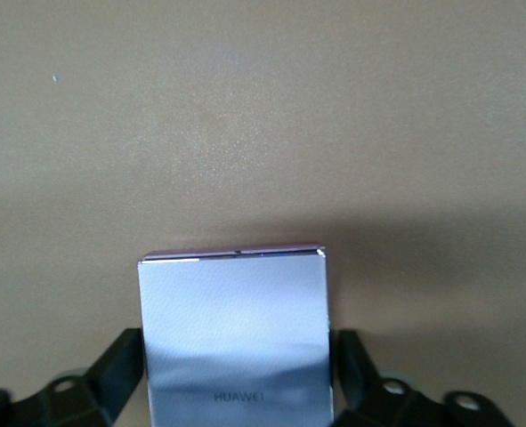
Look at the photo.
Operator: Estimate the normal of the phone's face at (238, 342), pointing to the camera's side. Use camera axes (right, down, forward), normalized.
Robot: x=-0.07, y=0.05, z=-1.00
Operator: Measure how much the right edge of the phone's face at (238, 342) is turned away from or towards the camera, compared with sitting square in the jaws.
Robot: 4° towards the camera
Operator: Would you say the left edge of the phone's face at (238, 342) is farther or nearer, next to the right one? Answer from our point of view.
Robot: farther
